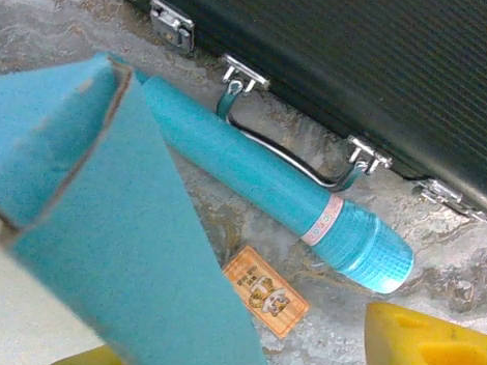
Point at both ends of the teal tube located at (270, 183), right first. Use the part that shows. (406, 278) and (130, 84)
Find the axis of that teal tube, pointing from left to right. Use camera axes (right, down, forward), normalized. (0.82, 0.58, -0.02)
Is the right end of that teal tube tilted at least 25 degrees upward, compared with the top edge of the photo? nope
